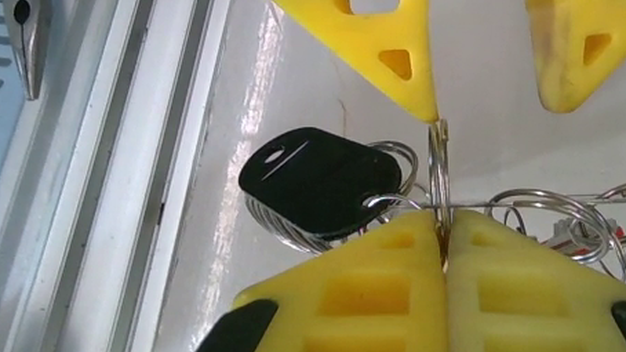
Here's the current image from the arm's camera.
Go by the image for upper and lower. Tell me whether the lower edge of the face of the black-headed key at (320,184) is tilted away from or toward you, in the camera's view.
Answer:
Toward me.
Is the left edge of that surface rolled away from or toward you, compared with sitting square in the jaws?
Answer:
Away from me.
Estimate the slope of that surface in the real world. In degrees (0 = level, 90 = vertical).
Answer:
46°.
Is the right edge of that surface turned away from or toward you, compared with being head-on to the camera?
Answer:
Toward me.
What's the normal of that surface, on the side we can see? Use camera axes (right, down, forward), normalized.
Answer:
[-0.28, -0.75, -0.60]
